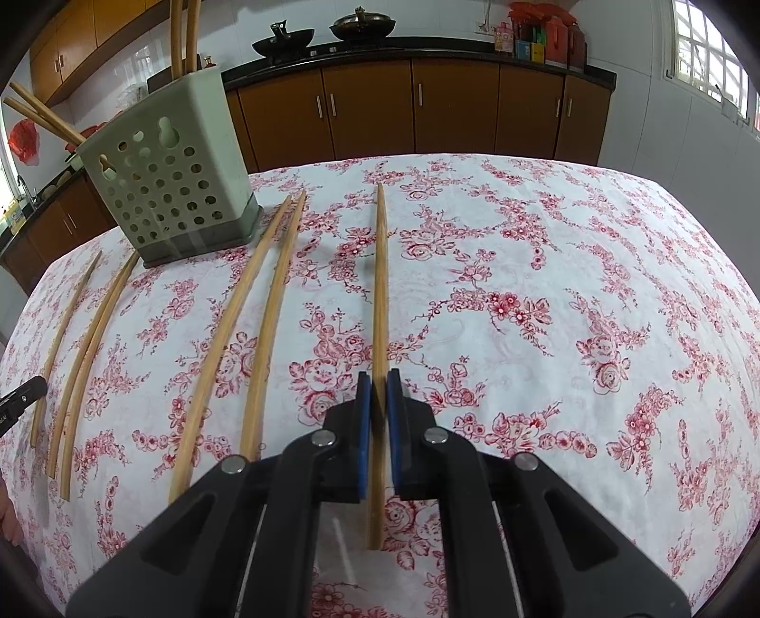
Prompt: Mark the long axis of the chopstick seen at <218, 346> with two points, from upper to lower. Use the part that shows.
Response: <291, 196> and <175, 505>

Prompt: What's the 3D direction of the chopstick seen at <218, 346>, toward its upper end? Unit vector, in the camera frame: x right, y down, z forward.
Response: (0.07, -0.79, 0.62)

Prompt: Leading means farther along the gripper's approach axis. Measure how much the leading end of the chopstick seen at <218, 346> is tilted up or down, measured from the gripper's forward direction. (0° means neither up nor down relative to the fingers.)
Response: 37° up.

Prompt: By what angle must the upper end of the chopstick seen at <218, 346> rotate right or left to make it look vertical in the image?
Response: Turn it 21° left.

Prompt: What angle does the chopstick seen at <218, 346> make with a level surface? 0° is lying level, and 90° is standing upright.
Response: 2°.

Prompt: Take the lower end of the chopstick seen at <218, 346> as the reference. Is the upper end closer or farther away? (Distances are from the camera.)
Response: Farther away.

